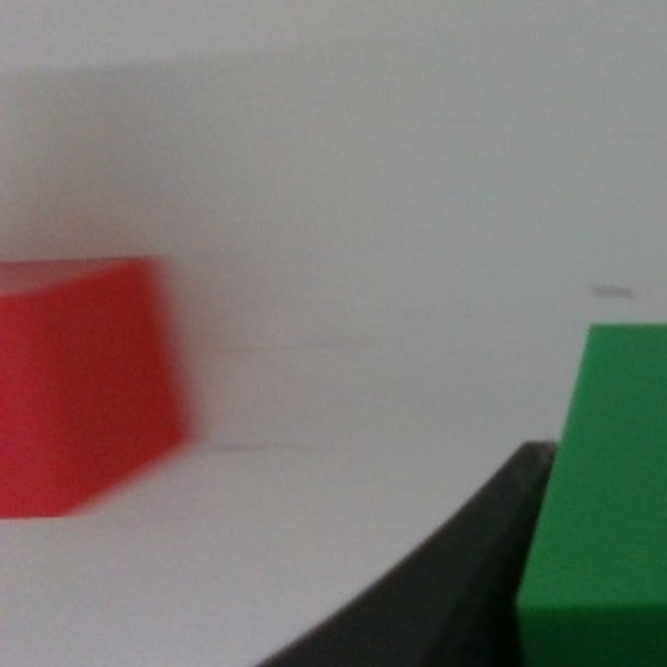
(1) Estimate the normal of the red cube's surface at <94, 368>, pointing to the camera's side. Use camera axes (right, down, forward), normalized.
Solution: x=0.90, y=-0.11, z=-0.42
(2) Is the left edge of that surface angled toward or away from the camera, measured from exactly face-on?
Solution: Toward the camera
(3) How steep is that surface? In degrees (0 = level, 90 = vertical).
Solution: 89°
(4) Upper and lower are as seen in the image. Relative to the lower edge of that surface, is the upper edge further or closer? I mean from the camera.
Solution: Further
